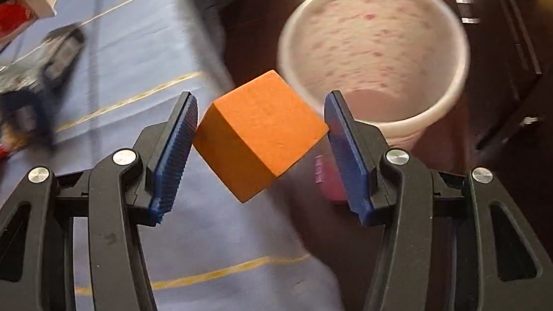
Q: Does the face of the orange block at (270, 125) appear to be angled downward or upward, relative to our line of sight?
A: upward
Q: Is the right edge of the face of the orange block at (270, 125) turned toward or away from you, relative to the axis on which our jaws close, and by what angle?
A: 9° away from me
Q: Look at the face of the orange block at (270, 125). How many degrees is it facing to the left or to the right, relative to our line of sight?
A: 13° to the right
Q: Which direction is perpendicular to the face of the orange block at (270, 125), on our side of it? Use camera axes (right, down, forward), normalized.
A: [0.20, -0.46, -0.86]
